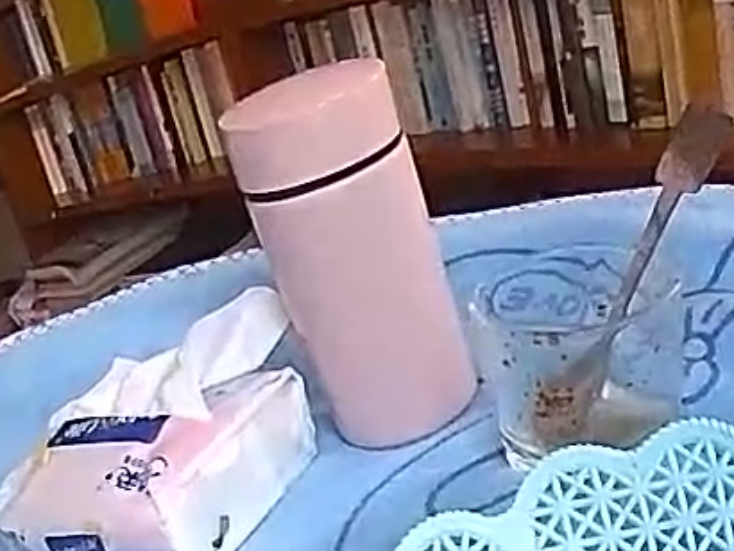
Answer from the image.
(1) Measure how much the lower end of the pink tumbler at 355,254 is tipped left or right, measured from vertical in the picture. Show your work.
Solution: Ends: lower 410,439; upper 306,70
Result: right by 16 deg
